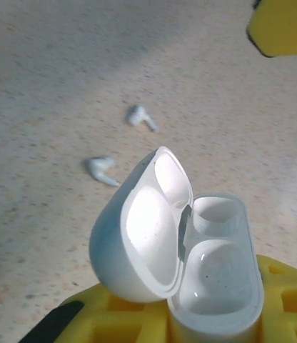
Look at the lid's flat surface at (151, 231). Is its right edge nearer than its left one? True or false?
false

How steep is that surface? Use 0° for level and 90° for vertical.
49°

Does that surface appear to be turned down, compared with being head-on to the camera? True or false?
false

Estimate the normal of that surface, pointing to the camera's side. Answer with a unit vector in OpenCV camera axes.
[0.83, -0.41, -0.38]

